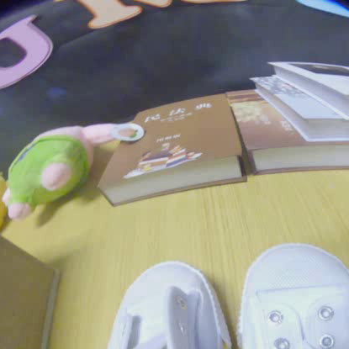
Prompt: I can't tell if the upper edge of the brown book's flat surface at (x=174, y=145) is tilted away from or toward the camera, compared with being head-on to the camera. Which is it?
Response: away

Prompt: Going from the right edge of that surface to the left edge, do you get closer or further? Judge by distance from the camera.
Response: further

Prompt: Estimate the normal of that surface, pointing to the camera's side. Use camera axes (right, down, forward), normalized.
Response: [-0.36, -0.77, -0.53]

